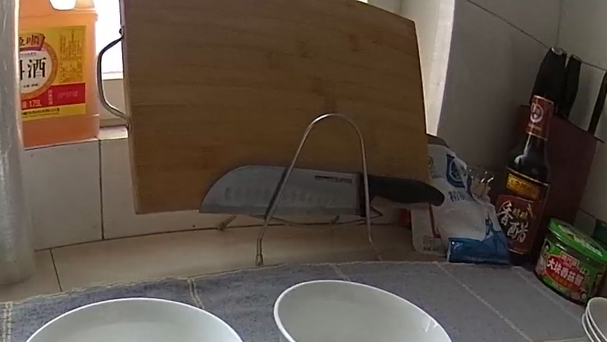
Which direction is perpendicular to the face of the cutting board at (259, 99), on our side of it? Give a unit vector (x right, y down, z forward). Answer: x=0.58, y=-0.07, z=-0.81
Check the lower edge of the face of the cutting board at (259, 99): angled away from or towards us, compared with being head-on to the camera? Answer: Towards
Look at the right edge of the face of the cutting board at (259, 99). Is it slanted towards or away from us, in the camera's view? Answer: Away
